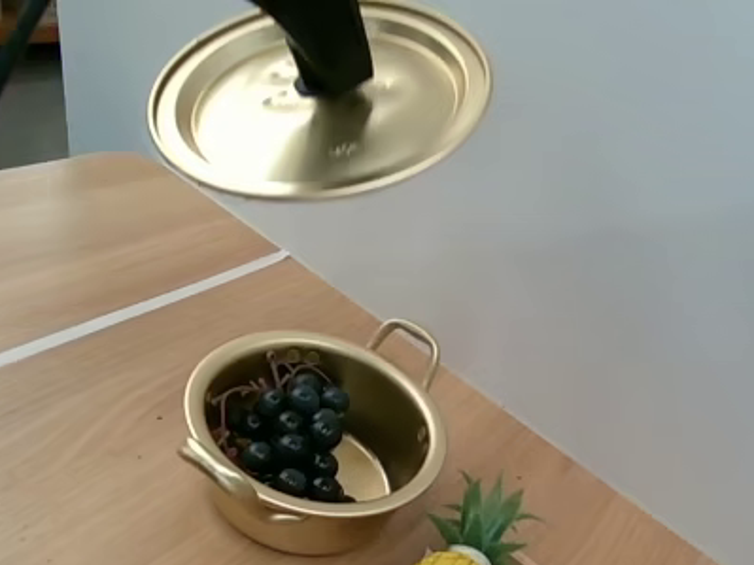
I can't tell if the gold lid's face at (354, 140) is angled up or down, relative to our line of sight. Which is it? up
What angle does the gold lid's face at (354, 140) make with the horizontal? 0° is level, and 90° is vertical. 19 degrees
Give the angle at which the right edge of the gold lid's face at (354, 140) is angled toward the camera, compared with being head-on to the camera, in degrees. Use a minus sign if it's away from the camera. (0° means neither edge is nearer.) 4
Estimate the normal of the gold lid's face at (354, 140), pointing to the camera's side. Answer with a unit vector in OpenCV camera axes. [-0.03, -0.73, -0.68]
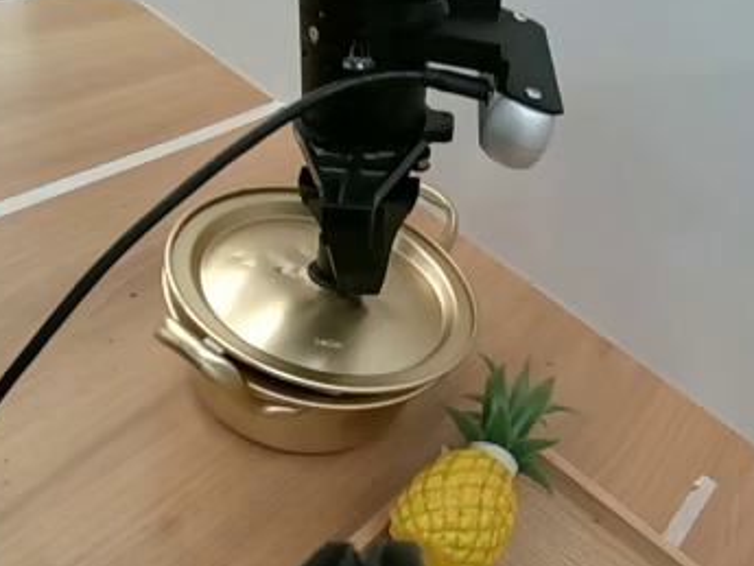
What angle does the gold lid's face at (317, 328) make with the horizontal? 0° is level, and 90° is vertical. 2 degrees
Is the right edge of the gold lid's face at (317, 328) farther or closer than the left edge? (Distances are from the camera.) farther
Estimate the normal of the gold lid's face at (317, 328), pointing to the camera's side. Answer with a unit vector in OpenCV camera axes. [0.25, -0.73, -0.63]
